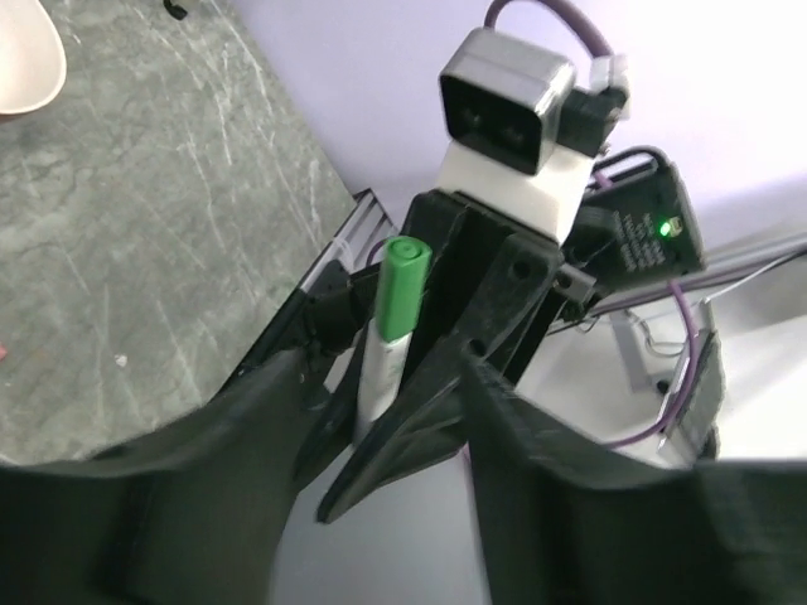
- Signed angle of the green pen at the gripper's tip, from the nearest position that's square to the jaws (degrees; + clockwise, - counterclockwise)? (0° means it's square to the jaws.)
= 10
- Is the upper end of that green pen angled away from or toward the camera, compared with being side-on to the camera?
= Toward
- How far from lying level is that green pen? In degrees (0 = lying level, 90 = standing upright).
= 42°
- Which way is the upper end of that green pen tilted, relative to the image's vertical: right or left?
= Right
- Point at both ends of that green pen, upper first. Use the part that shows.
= x=413, y=238 and x=363, y=443
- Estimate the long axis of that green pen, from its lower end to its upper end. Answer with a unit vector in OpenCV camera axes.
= (0.17, -0.68, -0.71)
